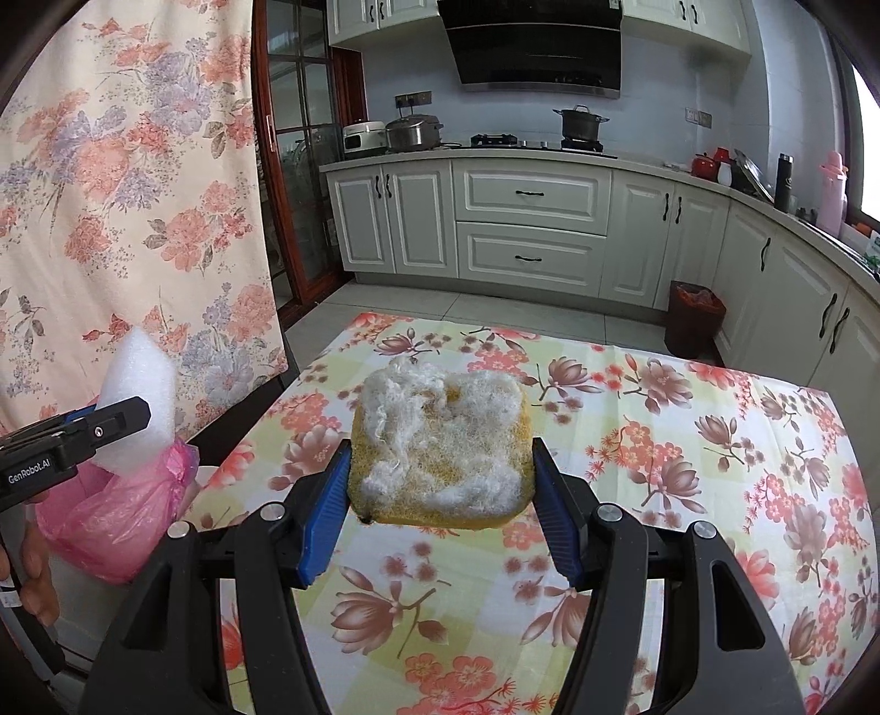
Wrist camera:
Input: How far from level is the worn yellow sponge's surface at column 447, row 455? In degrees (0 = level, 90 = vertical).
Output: 20 deg
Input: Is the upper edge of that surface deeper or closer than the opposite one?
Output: Deeper
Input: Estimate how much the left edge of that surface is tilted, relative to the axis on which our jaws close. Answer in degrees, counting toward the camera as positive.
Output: 0
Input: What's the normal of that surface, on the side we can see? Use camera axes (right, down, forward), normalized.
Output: x=0.00, y=-0.54, z=-0.84
